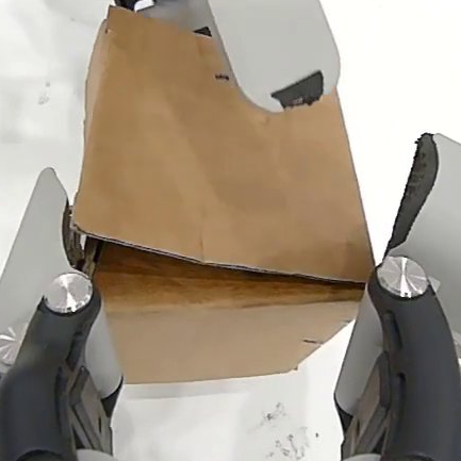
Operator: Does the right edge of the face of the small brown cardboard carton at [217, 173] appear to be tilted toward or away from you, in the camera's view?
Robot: Away from me.
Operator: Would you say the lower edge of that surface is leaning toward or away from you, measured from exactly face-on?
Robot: Toward me.
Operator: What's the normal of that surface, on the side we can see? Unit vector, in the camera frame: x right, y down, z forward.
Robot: (0.32, -0.40, -0.86)
